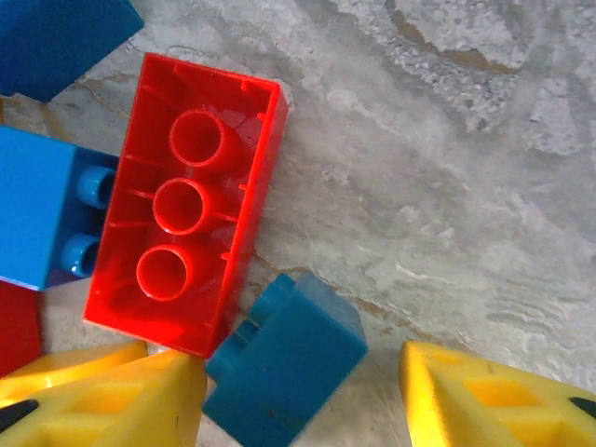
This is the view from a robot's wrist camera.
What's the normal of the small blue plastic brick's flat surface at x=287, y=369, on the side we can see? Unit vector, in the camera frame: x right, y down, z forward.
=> (-0.14, -0.01, -0.99)
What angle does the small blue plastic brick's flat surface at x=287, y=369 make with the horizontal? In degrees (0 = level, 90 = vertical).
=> 4 deg
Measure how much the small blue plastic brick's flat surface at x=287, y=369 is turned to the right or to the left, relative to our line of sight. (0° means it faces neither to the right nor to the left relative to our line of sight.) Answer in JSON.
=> {"direction": "left", "degrees": 10}
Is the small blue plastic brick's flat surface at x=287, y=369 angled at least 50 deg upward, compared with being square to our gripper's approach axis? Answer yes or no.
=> no
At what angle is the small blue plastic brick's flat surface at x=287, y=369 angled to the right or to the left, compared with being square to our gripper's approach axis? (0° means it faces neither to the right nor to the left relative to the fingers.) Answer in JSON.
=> {"direction": "left", "degrees": 8}
